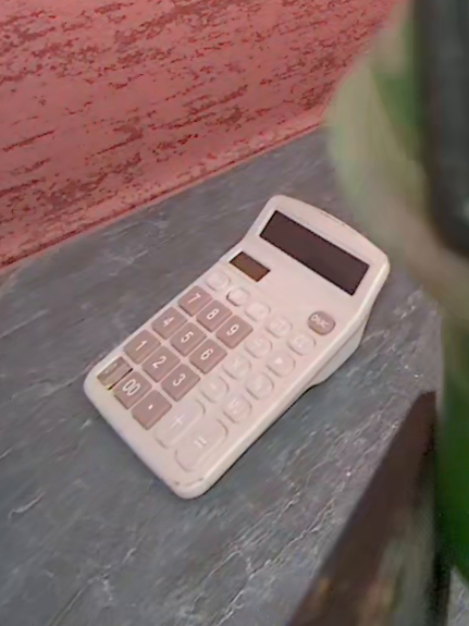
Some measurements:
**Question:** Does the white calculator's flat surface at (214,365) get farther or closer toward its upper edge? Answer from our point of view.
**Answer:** Farther

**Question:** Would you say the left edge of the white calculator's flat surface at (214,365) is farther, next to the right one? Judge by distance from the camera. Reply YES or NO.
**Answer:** YES

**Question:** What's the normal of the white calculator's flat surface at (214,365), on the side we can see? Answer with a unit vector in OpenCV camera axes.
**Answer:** x=-0.39, y=-0.63, z=-0.67

